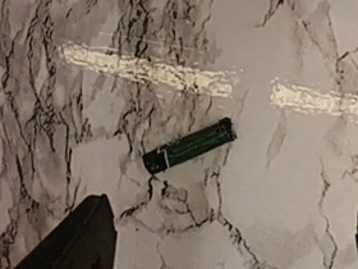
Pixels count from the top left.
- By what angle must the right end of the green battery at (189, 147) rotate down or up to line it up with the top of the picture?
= Turn it down by 23 degrees.
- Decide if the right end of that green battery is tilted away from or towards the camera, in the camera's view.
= Towards.
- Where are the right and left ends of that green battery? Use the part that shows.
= (233, 128) and (145, 165)
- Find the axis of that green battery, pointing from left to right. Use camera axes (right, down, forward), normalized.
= x=0.90, y=-0.39, z=-0.16
